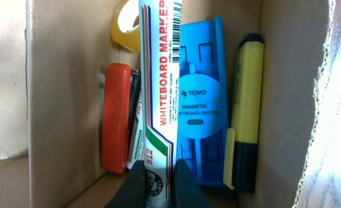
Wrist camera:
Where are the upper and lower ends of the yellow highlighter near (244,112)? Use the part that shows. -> (250,33) and (238,191)
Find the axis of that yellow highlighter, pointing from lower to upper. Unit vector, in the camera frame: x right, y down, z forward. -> [0.13, -0.98, 0.13]
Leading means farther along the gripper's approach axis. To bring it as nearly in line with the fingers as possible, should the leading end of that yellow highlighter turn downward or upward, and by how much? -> turn it down by 57 degrees
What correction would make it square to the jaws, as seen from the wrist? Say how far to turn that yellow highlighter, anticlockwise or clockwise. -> turn it anticlockwise by 9 degrees
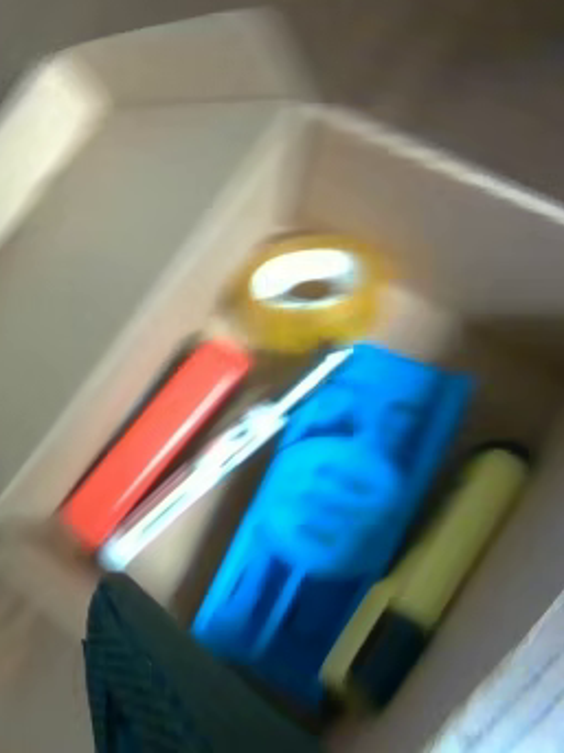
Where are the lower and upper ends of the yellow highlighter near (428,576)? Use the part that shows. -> (341,699) and (518,447)
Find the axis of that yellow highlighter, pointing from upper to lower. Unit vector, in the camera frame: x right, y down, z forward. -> [-0.53, 0.72, -0.44]
